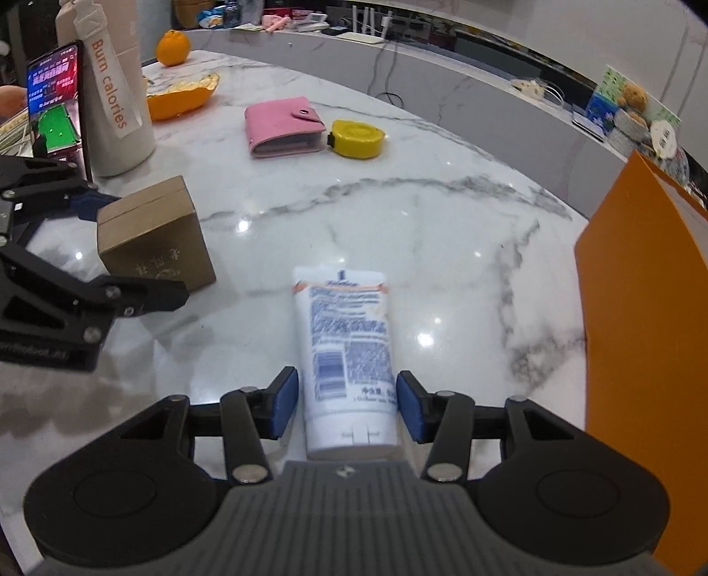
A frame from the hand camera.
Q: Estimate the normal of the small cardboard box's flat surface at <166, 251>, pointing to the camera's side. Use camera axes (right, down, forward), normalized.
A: x=0.57, y=0.67, z=-0.48
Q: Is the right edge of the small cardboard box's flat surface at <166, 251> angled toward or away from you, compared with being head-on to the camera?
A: away
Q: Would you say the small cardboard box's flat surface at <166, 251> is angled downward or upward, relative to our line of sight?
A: down
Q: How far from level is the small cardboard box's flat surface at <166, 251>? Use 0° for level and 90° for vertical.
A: 88°
